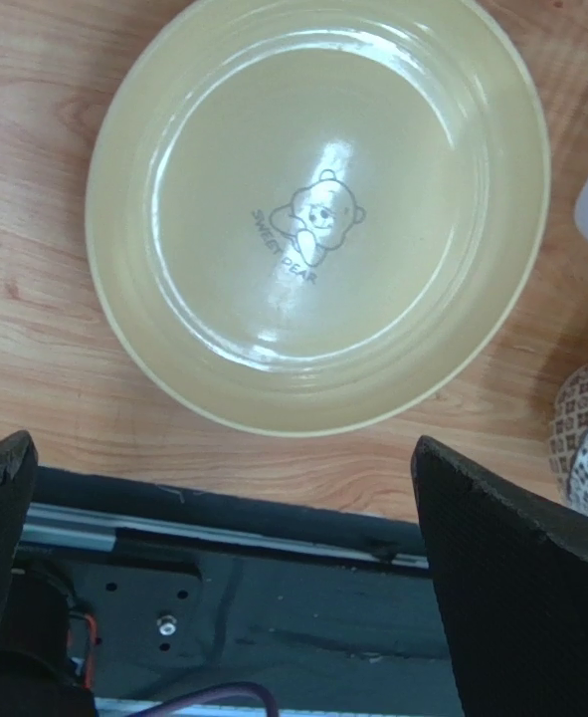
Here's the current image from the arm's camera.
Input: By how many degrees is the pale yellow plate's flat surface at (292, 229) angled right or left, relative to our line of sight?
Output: Right by 14°
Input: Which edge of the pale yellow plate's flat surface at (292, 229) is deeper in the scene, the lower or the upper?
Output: The lower edge
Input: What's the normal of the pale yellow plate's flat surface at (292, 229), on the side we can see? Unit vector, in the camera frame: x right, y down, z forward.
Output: x=0.24, y=0.40, z=-0.88
